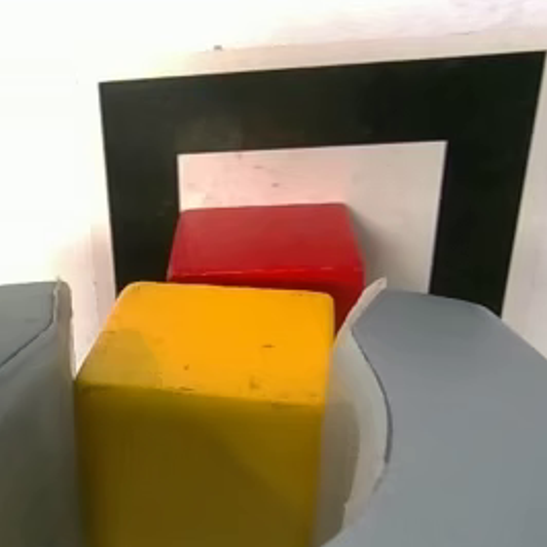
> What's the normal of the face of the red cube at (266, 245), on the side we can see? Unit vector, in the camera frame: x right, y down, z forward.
x=-0.01, y=-0.93, z=-0.38
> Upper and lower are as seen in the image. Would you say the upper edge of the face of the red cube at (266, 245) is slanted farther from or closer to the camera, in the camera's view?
Farther
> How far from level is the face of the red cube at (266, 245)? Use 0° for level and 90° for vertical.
89 degrees
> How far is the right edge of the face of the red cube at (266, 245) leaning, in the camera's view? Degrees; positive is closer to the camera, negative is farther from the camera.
3
